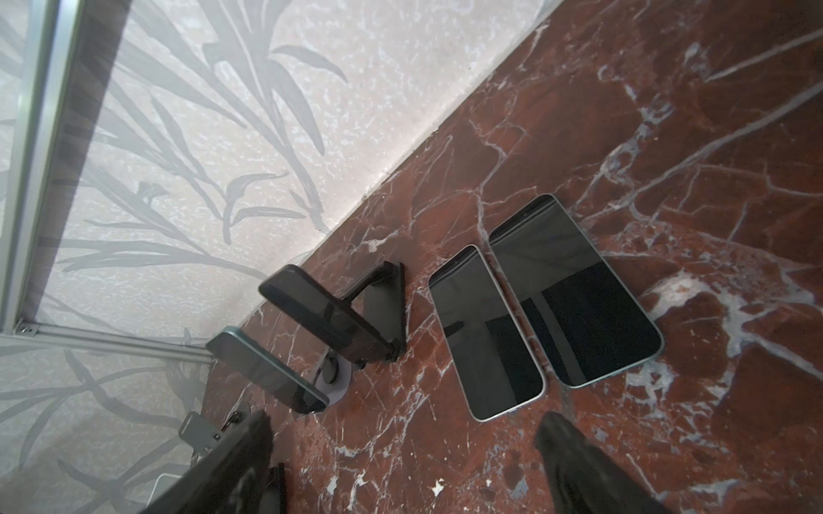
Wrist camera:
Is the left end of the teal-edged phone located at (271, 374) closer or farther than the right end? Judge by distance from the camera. Closer.
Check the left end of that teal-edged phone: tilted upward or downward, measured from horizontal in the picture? Up.
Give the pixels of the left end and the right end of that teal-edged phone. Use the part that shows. (216, 333) and (323, 414)
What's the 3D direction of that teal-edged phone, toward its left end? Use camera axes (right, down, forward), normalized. [-0.63, -0.69, -0.36]
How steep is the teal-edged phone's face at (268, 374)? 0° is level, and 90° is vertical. 64°.
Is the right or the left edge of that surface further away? Left.
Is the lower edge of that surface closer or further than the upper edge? Further.
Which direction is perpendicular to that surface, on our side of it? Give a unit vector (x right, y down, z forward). [-0.20, 0.60, -0.78]
